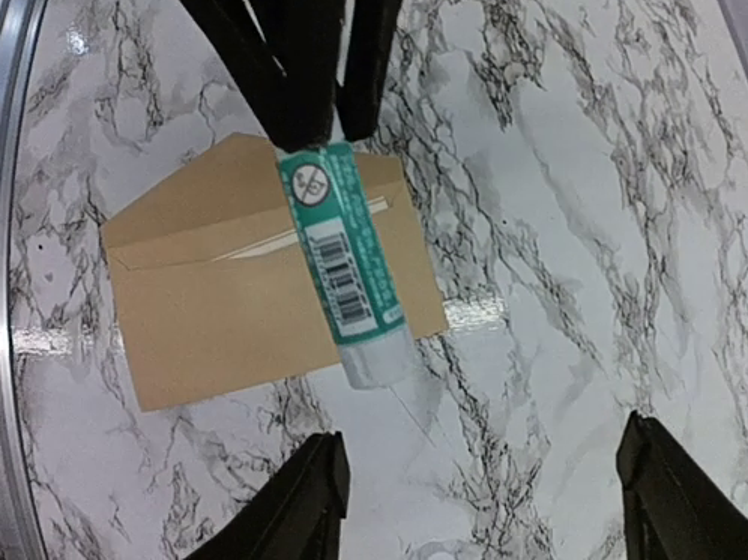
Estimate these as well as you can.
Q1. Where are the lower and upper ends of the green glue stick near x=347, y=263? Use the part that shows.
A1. x=387, y=385 and x=313, y=140

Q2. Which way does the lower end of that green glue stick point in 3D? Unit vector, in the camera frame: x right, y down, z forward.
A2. [0.29, 0.95, 0.16]

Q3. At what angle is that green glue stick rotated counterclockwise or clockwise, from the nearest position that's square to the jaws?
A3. CCW by 16 degrees

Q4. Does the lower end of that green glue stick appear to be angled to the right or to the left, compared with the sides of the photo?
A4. Right

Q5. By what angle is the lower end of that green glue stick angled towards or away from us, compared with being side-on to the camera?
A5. Away by 7 degrees

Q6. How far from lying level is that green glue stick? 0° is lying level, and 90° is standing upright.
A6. 13 degrees

